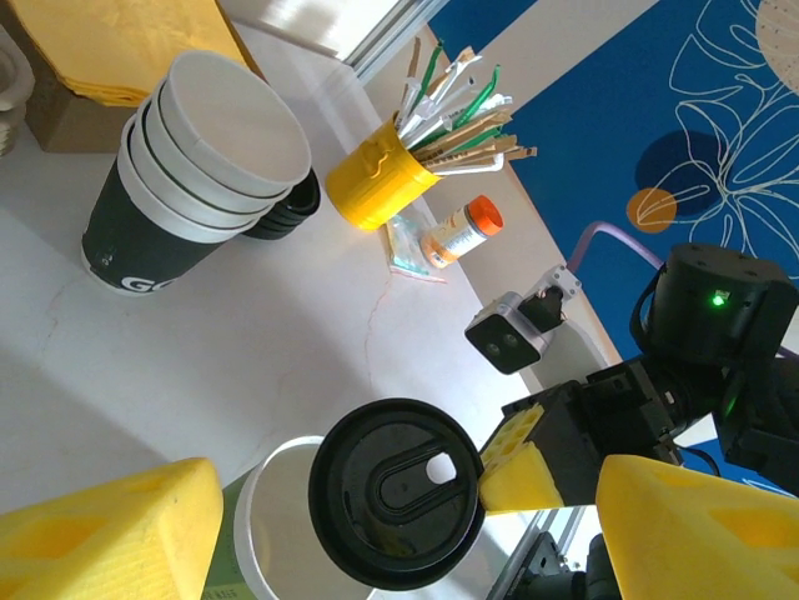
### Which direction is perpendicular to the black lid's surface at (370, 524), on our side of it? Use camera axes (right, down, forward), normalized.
[0.13, -0.38, -0.91]

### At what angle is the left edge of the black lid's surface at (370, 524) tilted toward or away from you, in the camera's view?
5 degrees toward me

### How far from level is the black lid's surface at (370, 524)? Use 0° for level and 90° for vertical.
40 degrees

